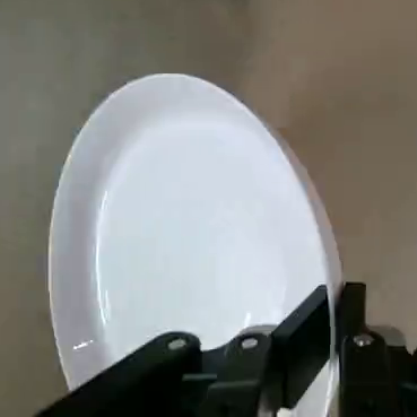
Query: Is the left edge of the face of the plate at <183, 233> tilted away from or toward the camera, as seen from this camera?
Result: away
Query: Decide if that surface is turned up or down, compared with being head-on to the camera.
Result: down
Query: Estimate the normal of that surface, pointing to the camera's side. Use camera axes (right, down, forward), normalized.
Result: (-0.66, 0.22, -0.72)
